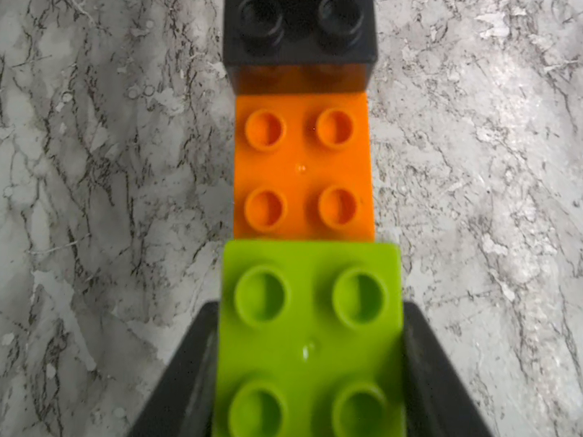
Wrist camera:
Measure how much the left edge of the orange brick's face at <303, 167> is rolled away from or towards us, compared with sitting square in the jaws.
towards by 1°

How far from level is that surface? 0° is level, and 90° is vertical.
3°

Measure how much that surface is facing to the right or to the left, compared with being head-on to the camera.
right by 1°

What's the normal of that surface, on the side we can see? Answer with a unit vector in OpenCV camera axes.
(0.00, -0.02, -1.00)

